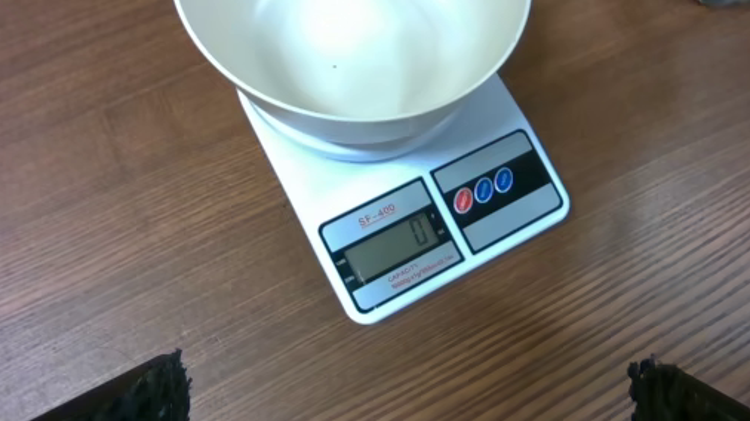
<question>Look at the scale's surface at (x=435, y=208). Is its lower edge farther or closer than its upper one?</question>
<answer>closer</answer>
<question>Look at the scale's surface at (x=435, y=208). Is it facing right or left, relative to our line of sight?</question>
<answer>right</answer>
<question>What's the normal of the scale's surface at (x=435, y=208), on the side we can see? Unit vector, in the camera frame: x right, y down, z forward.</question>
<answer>[0.07, -0.18, -0.98]</answer>
